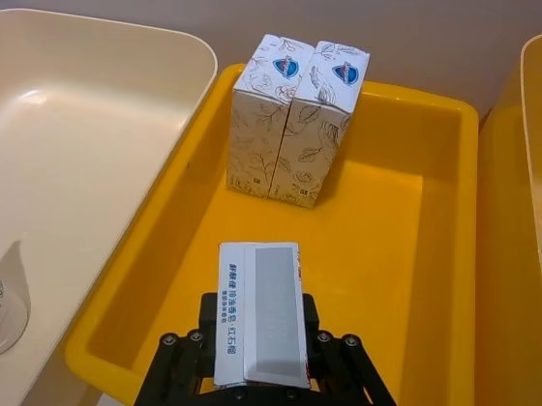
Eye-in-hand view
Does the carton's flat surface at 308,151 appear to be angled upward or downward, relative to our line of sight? down
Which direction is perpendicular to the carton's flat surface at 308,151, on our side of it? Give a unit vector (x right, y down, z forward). x=-0.28, y=0.76, z=-0.59
